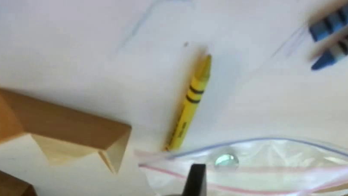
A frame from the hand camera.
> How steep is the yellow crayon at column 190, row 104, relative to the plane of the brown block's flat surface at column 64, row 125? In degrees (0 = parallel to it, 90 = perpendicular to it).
72 degrees.
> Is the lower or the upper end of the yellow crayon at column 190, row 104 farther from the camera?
The lower end.
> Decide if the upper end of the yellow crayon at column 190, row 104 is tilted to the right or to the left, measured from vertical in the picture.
Right.
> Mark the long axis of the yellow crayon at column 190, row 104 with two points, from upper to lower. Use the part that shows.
column 209, row 54 and column 171, row 152
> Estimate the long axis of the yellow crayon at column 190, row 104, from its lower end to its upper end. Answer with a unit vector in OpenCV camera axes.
x=0.25, y=-0.72, z=-0.64
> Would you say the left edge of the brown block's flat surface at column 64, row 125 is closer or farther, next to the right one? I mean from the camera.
Closer.
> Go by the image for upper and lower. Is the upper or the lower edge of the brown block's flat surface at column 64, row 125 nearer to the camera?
The lower edge.
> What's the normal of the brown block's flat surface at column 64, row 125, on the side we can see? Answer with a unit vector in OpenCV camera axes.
x=0.53, y=-0.60, z=-0.60
